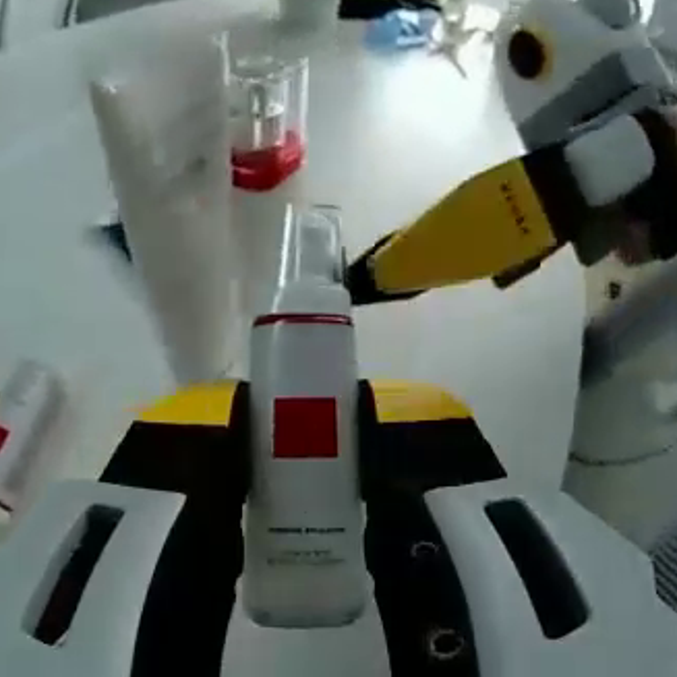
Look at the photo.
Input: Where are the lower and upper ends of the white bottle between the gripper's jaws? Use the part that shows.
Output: column 312, row 627 and column 299, row 276
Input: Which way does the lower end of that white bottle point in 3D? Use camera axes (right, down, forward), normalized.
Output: x=0.08, y=0.94, z=-0.33
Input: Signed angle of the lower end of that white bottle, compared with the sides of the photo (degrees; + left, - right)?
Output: -2
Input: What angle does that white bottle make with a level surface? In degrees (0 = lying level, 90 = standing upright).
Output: 17°
